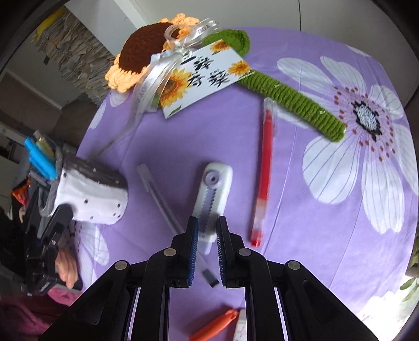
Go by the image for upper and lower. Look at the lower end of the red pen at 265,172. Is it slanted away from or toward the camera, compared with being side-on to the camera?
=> toward
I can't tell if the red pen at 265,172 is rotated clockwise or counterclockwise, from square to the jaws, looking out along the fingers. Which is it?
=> clockwise
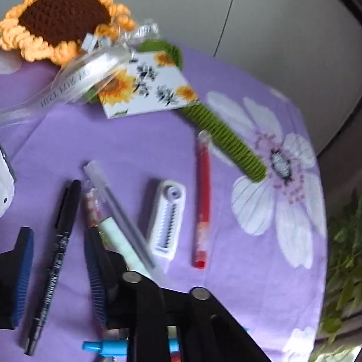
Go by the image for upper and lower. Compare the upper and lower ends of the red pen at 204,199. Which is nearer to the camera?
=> lower
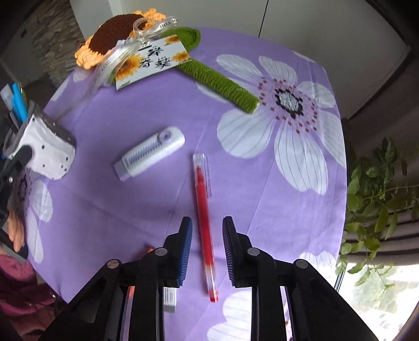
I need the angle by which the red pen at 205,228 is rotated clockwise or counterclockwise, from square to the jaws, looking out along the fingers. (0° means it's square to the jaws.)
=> 6 degrees counterclockwise
